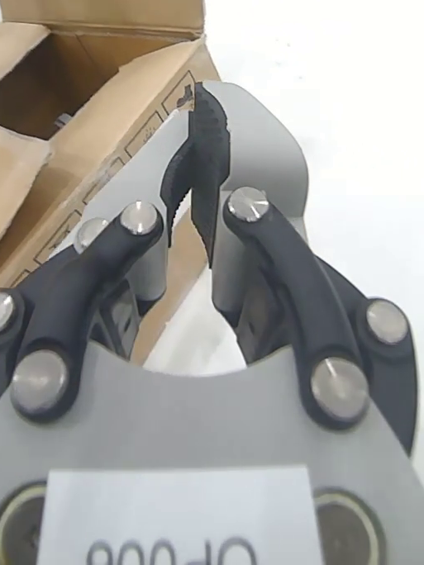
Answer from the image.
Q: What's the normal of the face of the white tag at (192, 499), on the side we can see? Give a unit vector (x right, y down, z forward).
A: [0.04, -0.47, -0.88]
